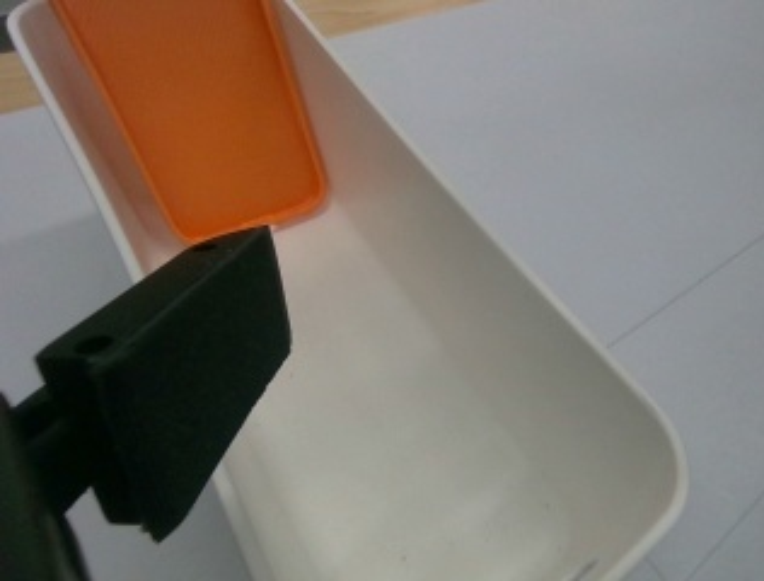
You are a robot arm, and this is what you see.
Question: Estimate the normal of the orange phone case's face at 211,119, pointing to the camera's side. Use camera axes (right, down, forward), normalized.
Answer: [0.36, 0.38, -0.85]

